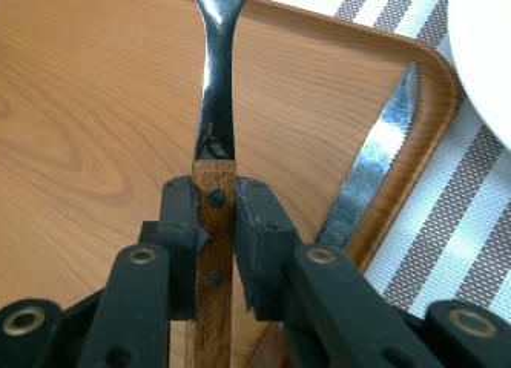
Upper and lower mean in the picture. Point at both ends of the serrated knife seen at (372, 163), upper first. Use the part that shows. (422, 67) and (328, 246)
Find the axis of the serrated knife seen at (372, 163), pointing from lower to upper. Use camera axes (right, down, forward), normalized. [0.47, -0.87, 0.16]
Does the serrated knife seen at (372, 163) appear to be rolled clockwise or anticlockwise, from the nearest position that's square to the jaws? Clockwise.
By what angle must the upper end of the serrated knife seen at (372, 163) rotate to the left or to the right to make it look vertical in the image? Turn it left by 27°.
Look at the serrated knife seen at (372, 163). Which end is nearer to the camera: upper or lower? Lower.
